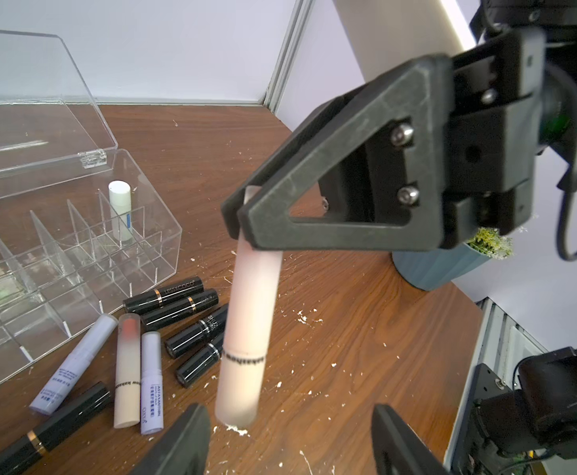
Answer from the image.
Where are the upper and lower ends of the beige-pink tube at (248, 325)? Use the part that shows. (262, 238) and (232, 427)
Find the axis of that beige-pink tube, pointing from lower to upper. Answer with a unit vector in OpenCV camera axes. [0.18, -0.98, -0.04]
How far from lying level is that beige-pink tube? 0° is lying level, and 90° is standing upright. 48°
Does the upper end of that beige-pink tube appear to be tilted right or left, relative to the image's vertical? right
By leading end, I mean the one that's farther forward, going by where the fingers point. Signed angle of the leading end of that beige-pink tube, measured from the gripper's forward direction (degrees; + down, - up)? -70
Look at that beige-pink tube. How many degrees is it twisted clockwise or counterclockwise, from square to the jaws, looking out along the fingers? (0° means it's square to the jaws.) clockwise by 11°
